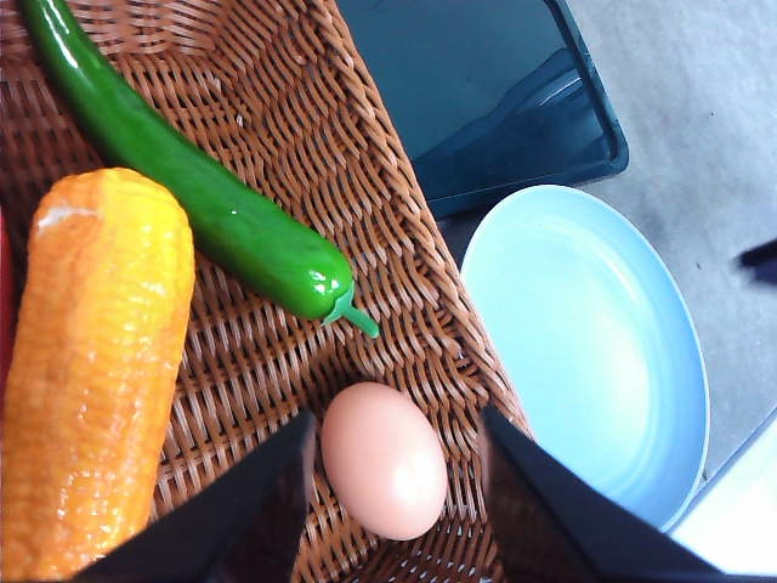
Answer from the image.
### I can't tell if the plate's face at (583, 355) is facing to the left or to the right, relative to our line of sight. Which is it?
right

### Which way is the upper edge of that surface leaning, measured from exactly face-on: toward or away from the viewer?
away

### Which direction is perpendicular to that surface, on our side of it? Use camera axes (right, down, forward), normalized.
[0.48, -0.26, -0.83]

